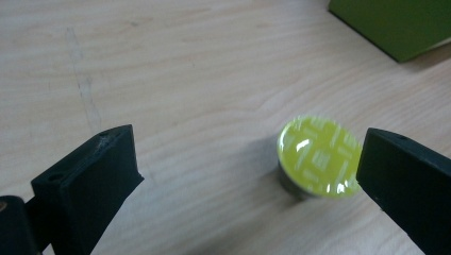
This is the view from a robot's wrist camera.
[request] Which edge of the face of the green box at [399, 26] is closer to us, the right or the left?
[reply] Right
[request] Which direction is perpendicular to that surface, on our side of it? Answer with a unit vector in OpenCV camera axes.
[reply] [-0.89, 0.31, -0.33]
